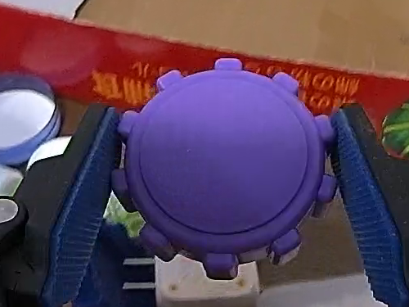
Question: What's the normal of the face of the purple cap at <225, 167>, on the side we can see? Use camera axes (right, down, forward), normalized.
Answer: x=-0.08, y=-0.29, z=-0.95

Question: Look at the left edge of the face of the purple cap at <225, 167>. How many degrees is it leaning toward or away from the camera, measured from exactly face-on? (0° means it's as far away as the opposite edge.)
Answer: Away by 3°.

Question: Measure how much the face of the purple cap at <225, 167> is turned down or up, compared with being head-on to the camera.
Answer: Up by 15°.

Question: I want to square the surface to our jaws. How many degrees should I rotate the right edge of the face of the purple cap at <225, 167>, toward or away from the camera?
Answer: Turn it away from the camera by 3°.

